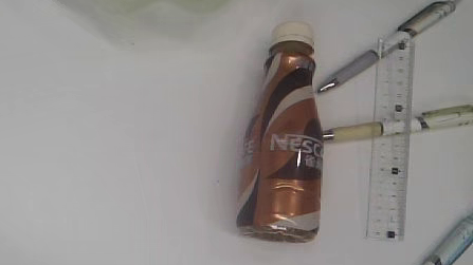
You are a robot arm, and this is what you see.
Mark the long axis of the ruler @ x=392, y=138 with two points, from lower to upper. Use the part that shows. x=386, y=240 and x=398, y=32
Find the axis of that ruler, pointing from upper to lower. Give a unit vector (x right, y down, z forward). x=-0.09, y=0.95, z=-0.28
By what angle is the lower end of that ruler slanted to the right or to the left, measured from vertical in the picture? 3° left
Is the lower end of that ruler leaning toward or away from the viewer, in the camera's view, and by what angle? 17° toward
